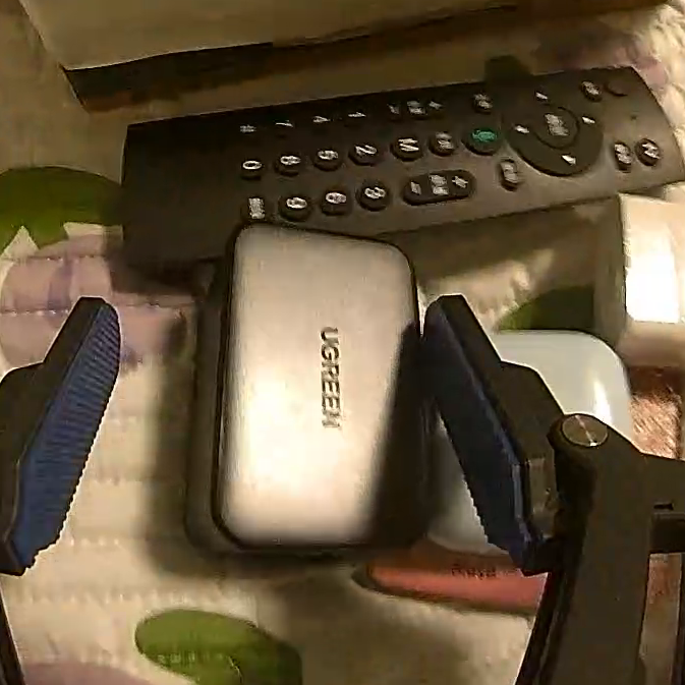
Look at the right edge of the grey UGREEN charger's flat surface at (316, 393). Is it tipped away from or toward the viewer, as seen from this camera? Away
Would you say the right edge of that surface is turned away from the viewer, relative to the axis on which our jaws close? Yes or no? Yes
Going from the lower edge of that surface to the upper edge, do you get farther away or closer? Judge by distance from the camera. Farther away
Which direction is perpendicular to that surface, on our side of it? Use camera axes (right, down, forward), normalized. [0.34, -0.28, -0.90]
